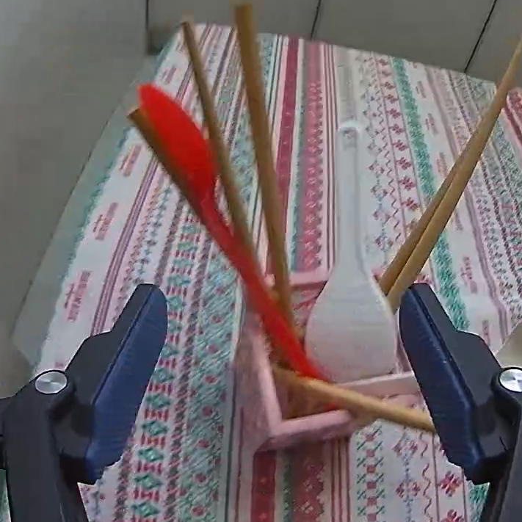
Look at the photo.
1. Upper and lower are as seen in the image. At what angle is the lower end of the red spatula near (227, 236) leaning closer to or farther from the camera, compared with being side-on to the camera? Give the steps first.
Ends: lower (311, 387); upper (151, 80)
Axis, upper to lower (right, down, forward): x=0.41, y=0.81, z=0.42
Result: 23 deg farther from the camera.
